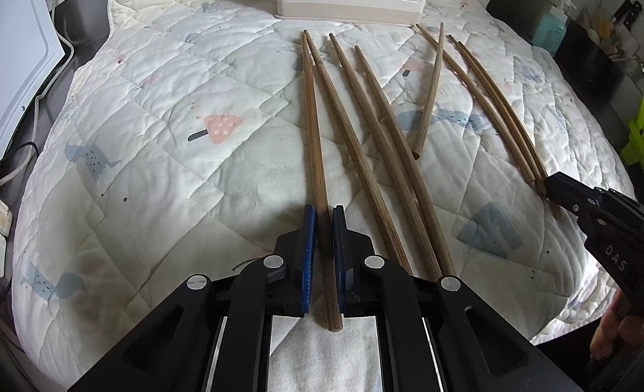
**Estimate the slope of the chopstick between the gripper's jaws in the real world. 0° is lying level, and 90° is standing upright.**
2°

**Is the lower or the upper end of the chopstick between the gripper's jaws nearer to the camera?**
lower

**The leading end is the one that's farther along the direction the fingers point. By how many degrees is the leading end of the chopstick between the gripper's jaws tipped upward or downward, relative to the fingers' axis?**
40° up

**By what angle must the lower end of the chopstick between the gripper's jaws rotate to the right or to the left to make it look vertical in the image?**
turn it 6° left

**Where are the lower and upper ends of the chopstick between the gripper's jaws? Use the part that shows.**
(x=335, y=331) and (x=305, y=34)

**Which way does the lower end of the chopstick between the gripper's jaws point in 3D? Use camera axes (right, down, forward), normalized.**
[0.10, 0.90, -0.41]

